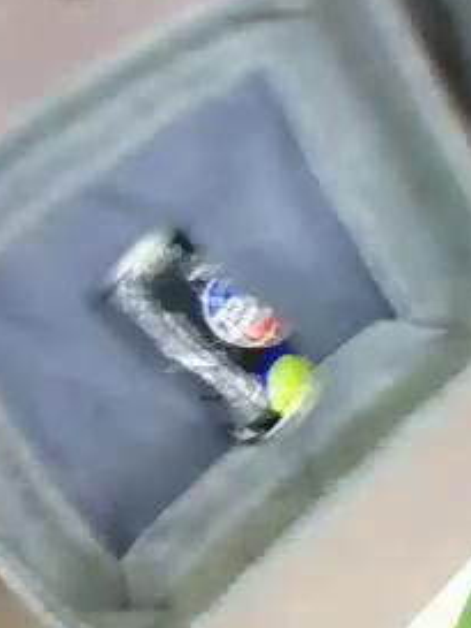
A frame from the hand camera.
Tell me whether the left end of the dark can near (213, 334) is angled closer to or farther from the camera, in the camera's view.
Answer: Closer to the camera.
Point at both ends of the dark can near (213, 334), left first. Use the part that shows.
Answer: (129, 249) and (299, 416)
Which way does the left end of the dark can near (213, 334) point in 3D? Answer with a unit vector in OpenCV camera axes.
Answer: (-0.72, -0.68, -0.16)
